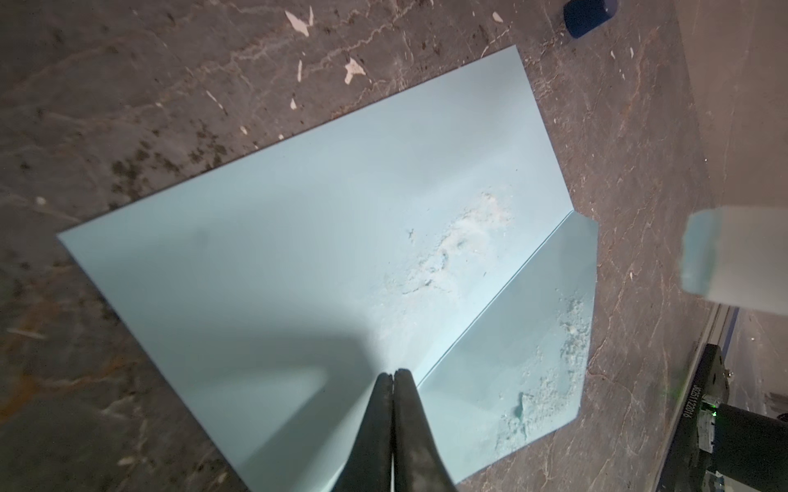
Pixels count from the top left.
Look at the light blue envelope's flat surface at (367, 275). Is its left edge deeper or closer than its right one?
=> Closer.
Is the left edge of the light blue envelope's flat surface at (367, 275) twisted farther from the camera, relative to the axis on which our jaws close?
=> No.
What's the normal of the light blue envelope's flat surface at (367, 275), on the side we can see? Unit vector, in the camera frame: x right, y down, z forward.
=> x=0.49, y=-0.03, z=-0.87
